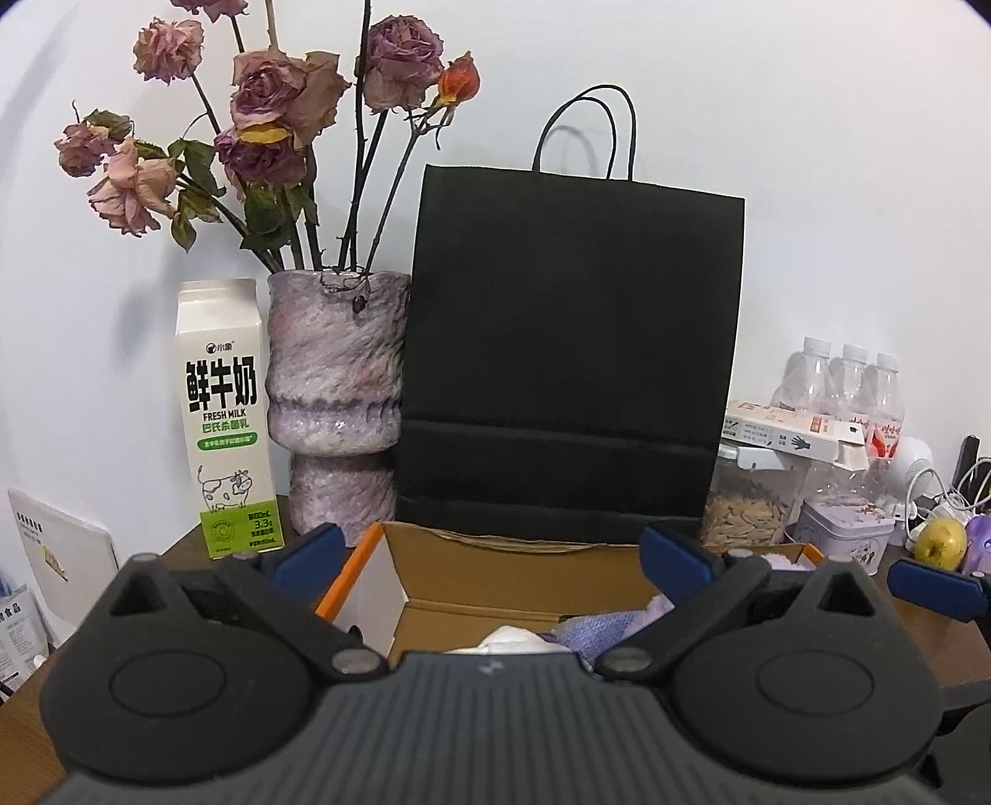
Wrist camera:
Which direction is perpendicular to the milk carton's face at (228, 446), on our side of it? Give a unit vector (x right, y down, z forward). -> x=0.56, y=0.22, z=-0.80
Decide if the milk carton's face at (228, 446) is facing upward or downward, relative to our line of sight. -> downward
